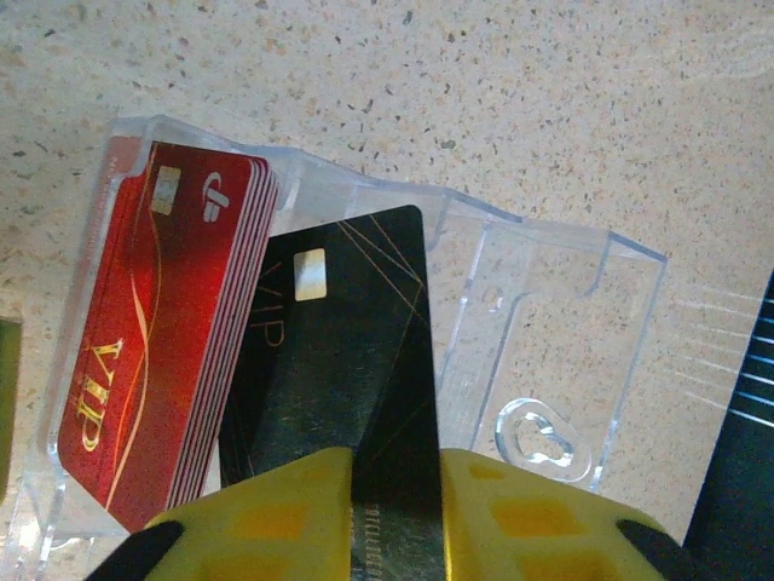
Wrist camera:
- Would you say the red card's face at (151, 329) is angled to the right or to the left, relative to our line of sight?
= left
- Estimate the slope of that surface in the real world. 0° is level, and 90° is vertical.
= 71°
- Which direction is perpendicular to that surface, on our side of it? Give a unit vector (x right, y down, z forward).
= x=-0.56, y=-0.11, z=-0.82
